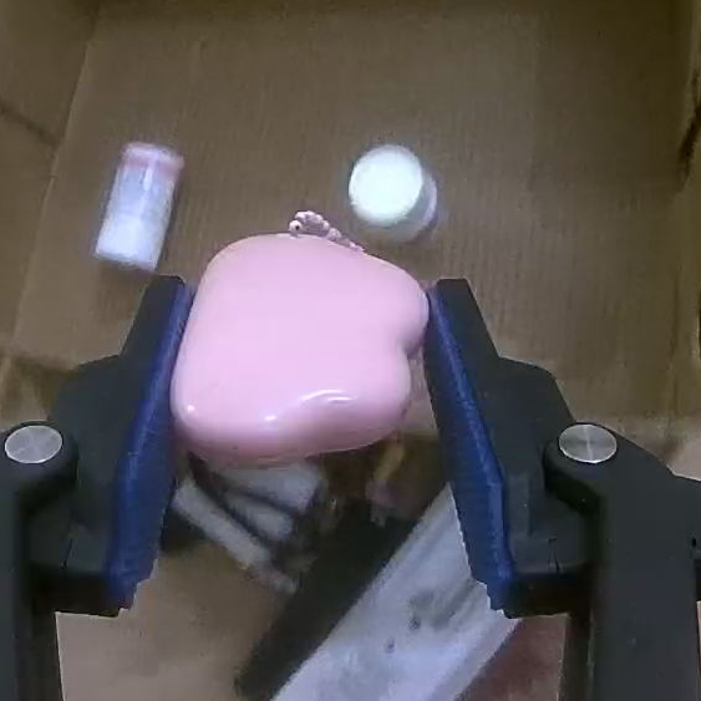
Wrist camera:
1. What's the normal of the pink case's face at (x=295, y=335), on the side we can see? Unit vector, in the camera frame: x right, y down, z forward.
[0.04, -0.76, -0.65]
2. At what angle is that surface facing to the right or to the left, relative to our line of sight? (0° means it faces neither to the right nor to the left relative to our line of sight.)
0 degrees
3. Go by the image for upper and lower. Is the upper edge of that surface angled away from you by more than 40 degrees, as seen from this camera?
yes
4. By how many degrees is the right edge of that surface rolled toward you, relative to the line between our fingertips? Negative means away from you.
-1
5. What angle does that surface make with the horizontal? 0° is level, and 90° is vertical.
44 degrees
